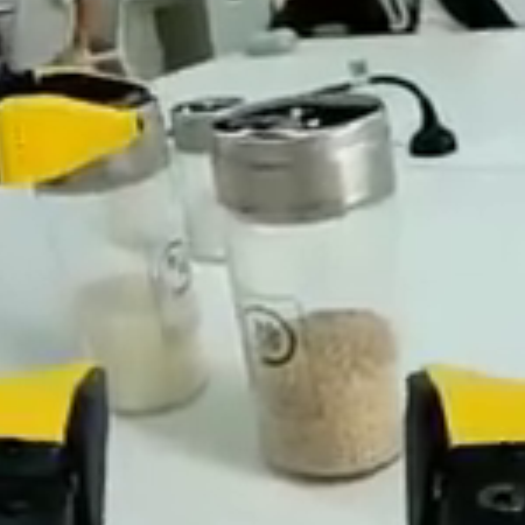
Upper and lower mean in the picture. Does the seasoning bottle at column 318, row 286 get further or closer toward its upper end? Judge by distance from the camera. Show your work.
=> Ends: upper column 298, row 95; lower column 335, row 475
Axis, lower to upper (right, down, forward): [-0.11, -0.90, -0.42]
Result: Closer.
